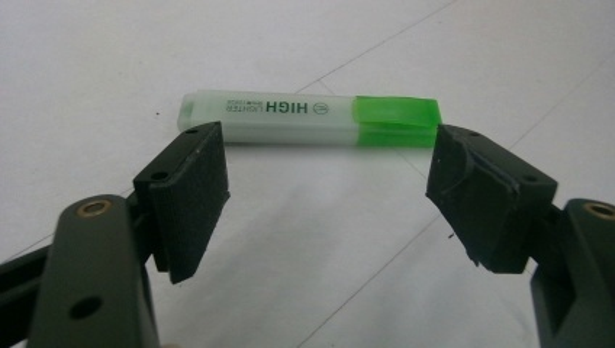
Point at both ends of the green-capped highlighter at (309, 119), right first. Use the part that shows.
(439, 128) and (178, 110)

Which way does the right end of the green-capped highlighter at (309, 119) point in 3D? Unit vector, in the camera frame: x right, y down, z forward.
[1.00, 0.06, 0.01]

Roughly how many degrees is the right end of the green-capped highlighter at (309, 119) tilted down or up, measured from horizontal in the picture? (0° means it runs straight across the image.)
down by 4°

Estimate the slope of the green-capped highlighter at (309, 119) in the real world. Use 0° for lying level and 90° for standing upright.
0°

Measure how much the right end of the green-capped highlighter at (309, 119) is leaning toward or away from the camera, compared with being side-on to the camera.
away from the camera by 1°

